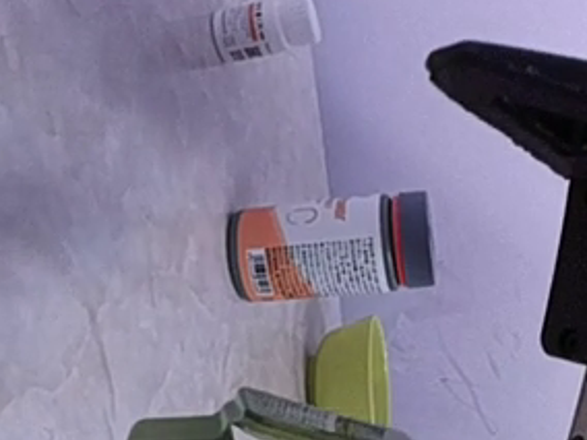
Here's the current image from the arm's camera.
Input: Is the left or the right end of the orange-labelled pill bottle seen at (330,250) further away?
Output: the left end
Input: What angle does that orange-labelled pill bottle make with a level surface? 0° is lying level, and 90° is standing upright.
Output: 90 degrees
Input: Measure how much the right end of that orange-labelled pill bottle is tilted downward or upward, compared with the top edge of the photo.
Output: upward by 6 degrees
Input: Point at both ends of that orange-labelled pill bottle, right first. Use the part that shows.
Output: (434,240) and (227,261)
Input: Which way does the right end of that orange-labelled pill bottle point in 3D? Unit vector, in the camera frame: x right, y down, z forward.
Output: x=0.97, y=-0.12, z=-0.23
